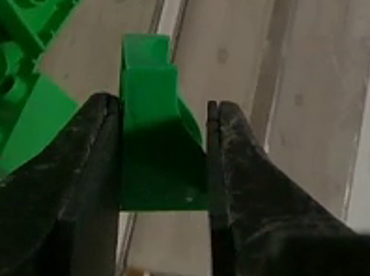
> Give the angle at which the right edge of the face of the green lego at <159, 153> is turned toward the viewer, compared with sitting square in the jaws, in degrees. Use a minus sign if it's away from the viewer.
-4
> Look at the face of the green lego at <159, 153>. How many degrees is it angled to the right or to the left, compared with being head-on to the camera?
1° right
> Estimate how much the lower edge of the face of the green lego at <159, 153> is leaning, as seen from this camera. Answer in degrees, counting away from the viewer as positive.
14
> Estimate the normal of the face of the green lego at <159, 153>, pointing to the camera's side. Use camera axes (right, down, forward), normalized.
x=0.04, y=0.22, z=-0.97
